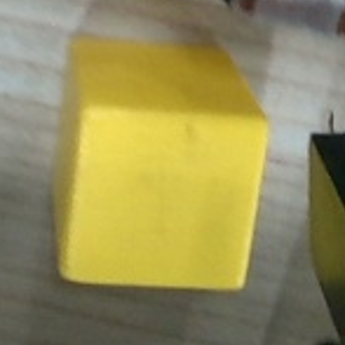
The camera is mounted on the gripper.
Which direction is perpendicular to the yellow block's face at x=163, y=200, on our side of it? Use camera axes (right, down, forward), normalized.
x=0.10, y=0.46, z=-0.88

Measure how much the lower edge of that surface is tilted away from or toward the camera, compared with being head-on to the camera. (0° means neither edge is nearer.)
away by 29°

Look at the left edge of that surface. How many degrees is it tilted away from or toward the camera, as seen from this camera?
toward by 6°

